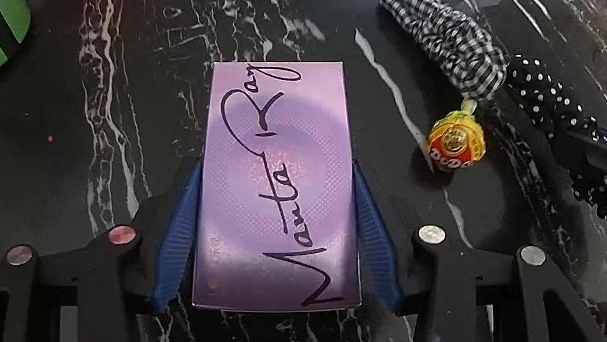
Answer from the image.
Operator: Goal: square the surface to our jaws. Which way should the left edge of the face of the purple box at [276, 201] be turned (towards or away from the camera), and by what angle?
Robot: turn it 2° away from the camera
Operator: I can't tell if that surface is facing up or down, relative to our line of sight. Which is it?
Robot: up
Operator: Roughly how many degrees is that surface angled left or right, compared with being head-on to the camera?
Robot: 3° right
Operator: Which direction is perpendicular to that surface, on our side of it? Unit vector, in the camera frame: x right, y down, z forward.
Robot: (0.12, -0.27, -0.95)
